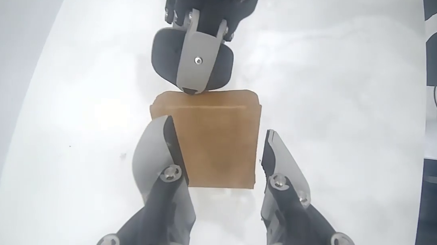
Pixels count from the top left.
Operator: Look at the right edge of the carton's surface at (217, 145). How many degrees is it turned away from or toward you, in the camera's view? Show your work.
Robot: Normal (right, down, forward): [-0.06, 0.47, -0.88]
Result: toward me by 4°
